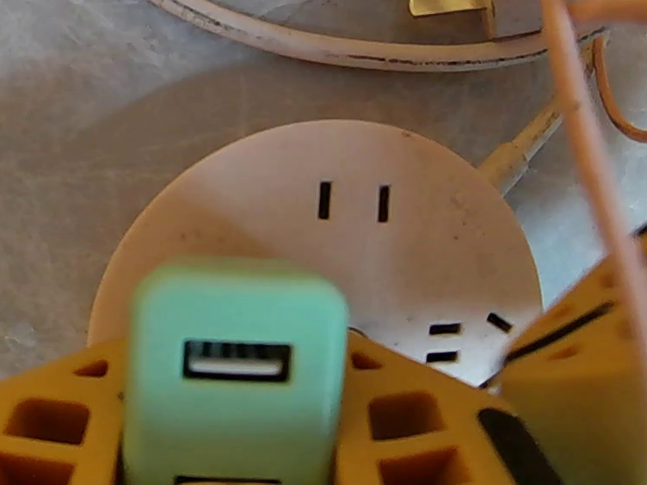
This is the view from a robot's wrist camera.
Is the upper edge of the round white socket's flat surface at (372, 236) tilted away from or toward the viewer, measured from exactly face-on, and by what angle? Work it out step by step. Normal (right, down, forward): x=0.24, y=0.02, z=-0.97
Result: 1 degree toward the viewer
